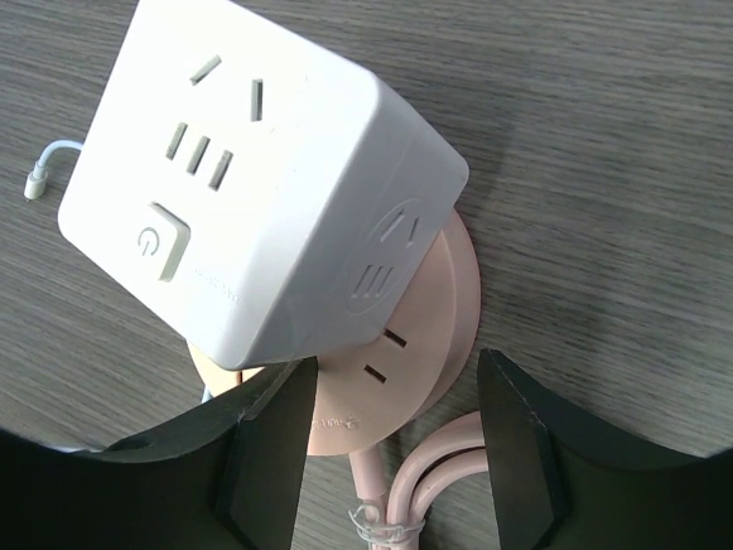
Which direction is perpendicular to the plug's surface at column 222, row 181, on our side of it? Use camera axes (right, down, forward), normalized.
(-0.41, -0.05, -0.91)
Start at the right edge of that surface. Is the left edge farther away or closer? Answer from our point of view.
Farther away
